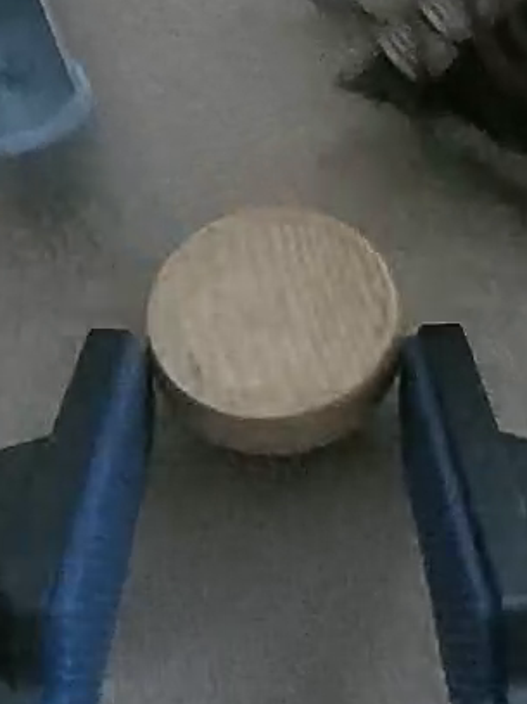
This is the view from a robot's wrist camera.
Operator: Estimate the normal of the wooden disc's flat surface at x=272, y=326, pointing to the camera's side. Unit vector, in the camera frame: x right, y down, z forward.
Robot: x=-0.08, y=-0.49, z=-0.87
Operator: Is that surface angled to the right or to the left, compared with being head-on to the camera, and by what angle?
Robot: Left by 5°
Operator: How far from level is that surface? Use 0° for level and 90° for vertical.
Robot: 6°
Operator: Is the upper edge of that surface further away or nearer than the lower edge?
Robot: Further away
